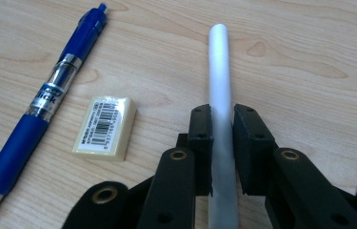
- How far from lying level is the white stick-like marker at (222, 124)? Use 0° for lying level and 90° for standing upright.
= 0°
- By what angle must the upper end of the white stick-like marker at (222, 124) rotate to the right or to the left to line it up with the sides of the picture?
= Turn it to the right by 2°
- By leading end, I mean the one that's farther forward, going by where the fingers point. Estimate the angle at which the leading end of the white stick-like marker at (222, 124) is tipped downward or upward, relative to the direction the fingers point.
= Upward by 45°
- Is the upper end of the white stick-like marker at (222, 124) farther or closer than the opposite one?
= Farther
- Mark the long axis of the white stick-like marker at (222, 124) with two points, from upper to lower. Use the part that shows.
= (218, 24) and (226, 228)
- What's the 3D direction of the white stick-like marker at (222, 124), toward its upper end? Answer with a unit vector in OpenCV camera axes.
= x=0.06, y=-0.89, z=0.44
